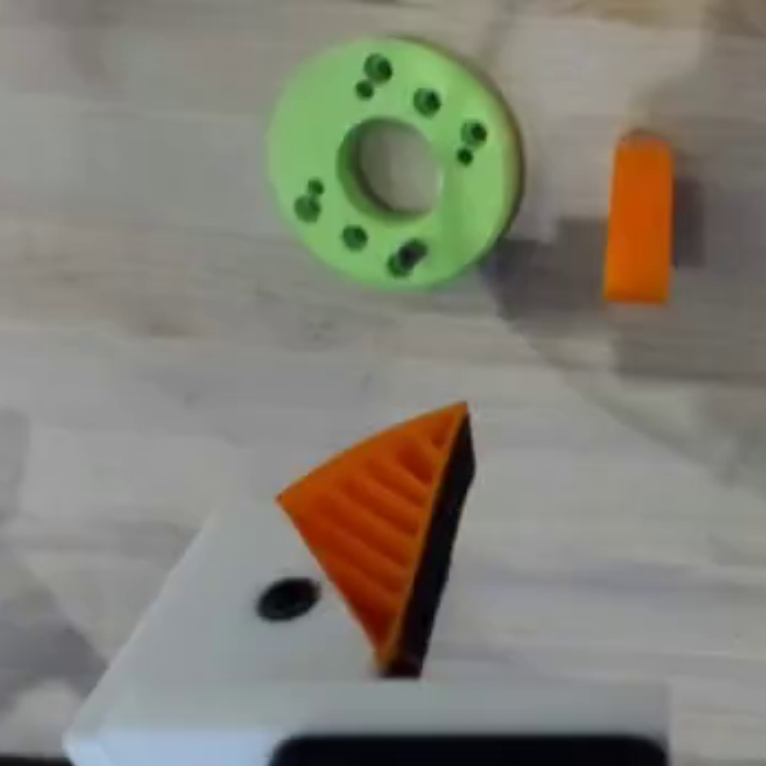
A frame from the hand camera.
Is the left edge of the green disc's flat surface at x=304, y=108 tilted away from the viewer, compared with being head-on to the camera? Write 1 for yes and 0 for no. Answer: 1
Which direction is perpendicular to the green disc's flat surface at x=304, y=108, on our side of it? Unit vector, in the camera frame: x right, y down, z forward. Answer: x=-0.29, y=0.36, z=-0.89
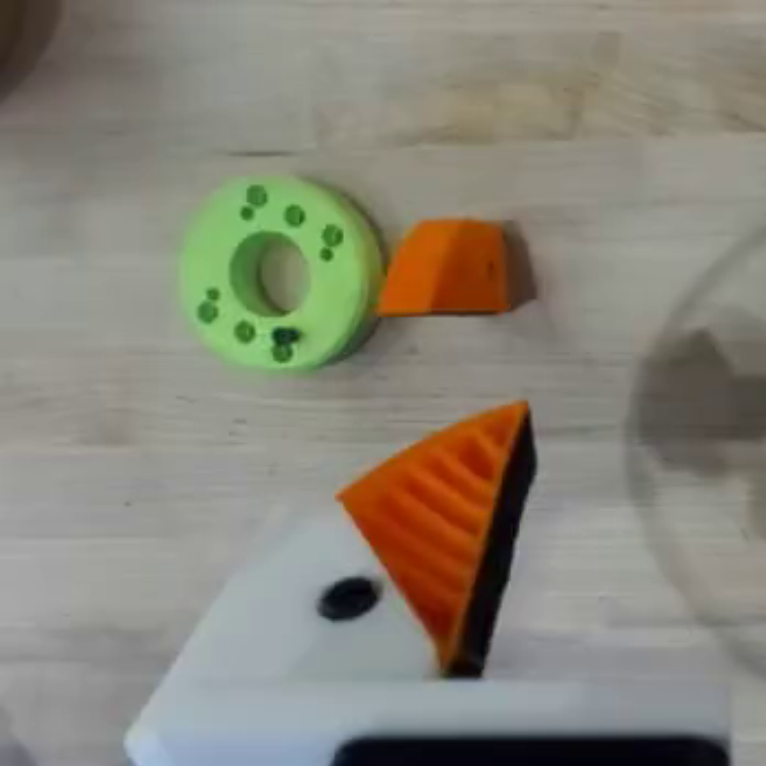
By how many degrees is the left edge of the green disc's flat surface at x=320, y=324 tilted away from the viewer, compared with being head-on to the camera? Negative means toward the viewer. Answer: 30
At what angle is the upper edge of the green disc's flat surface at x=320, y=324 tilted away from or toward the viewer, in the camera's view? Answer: Toward the viewer by 1°
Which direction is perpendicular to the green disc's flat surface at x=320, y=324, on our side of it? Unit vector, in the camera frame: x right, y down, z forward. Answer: x=-0.45, y=0.08, z=-0.89
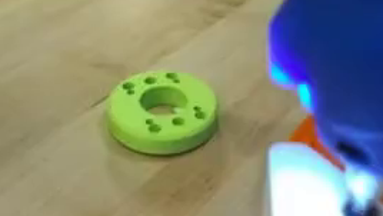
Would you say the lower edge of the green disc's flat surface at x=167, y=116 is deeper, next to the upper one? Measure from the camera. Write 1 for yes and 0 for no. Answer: 0
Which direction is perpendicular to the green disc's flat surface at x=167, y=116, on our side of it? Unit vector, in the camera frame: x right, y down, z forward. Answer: x=0.02, y=-0.77, z=-0.64
